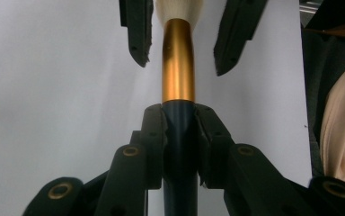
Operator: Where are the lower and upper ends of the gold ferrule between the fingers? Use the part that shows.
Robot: 179,101 and 177,18
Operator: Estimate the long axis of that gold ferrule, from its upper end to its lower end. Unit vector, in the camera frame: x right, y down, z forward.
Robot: x=0.02, y=0.96, z=-0.28
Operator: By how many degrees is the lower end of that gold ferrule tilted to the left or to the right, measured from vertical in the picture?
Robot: 2 deg right
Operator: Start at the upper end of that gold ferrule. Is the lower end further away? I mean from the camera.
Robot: no
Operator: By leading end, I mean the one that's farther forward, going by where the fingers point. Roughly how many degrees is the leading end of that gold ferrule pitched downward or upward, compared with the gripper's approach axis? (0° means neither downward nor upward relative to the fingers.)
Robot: 56 deg up
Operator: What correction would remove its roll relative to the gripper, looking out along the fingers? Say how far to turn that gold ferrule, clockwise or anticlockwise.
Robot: 0 deg
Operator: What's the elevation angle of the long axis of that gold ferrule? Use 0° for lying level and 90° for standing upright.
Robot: 3 deg
